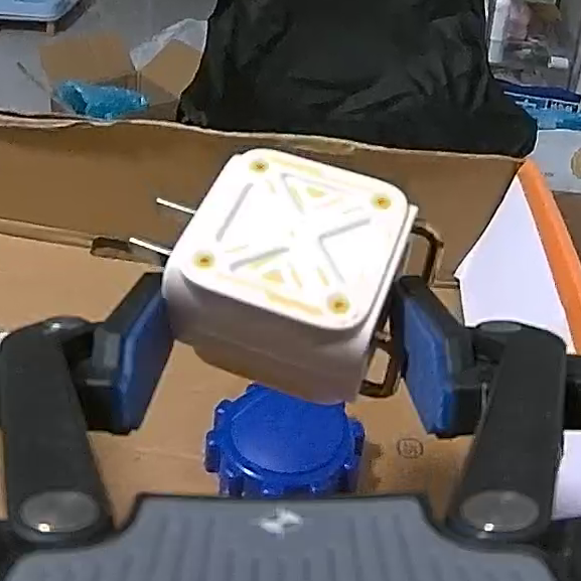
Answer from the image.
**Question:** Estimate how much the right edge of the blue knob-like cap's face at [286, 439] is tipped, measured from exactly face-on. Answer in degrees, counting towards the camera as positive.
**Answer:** -4

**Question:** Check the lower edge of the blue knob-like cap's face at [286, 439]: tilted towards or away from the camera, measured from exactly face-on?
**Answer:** Towards the camera.

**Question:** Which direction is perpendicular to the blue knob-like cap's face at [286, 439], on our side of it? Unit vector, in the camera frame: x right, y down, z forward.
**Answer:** x=0.06, y=-0.74, z=-0.68

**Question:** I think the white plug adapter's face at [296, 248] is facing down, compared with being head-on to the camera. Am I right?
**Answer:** Nope.

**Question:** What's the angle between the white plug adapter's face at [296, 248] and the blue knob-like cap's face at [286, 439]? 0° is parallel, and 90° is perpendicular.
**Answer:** 14°.

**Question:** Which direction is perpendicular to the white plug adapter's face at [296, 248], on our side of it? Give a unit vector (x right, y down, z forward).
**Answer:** x=0.04, y=-0.56, z=-0.83

